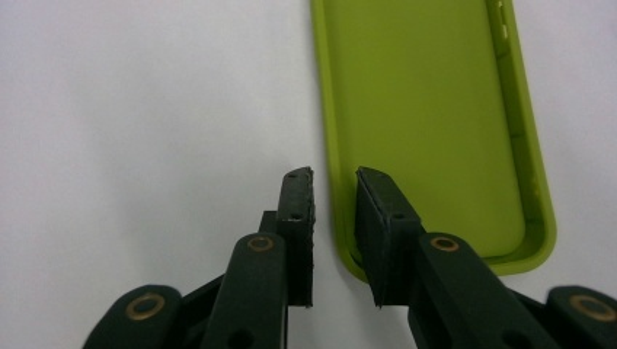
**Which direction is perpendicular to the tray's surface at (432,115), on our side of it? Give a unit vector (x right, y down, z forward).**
(-0.01, -0.15, -0.99)

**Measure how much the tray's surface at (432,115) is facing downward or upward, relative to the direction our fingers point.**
Upward by 26 degrees.

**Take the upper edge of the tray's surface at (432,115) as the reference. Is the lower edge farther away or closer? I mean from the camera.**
Closer.

